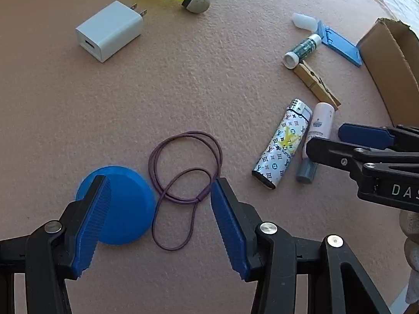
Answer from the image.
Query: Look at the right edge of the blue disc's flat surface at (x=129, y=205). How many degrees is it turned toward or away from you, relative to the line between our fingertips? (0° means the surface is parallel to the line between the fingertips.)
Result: 6° away.
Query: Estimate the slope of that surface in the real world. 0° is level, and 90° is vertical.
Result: 3°.
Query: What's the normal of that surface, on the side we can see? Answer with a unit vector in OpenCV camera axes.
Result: [0.31, -0.19, -0.93]
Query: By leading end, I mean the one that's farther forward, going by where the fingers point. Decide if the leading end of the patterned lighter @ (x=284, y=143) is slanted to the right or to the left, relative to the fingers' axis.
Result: Right.
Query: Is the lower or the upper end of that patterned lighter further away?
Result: Upper.
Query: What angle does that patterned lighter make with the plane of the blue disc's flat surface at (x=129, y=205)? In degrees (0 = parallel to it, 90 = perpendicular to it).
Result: 1°.
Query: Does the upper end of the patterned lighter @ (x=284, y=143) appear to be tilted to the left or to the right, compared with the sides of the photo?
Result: Right.
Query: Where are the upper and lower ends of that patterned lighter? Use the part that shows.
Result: (x=302, y=101) and (x=263, y=184)
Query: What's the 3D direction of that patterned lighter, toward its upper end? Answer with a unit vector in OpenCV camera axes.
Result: [0.54, -0.76, 0.36]
